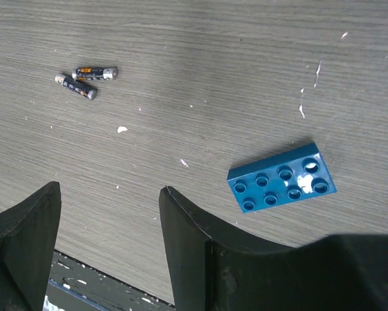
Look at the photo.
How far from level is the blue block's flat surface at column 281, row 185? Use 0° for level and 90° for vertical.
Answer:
4°.
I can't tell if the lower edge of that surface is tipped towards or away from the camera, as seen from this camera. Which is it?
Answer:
Away from the camera.
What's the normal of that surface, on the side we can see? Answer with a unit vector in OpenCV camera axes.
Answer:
(-0.23, 0.30, -0.93)
